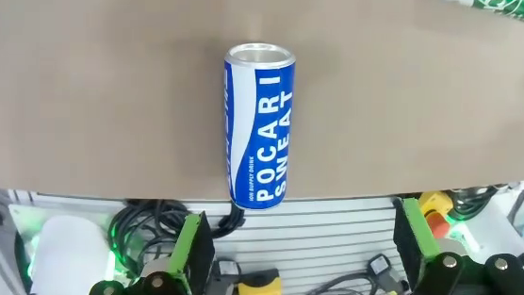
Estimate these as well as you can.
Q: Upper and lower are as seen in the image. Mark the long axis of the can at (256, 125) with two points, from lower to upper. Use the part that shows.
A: (257, 208) and (257, 42)
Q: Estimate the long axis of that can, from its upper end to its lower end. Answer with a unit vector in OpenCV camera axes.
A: x=-0.01, y=0.84, z=0.54
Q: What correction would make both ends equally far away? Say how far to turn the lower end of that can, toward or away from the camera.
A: Turn it 31° toward the camera
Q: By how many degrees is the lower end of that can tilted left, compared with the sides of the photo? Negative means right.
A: 0
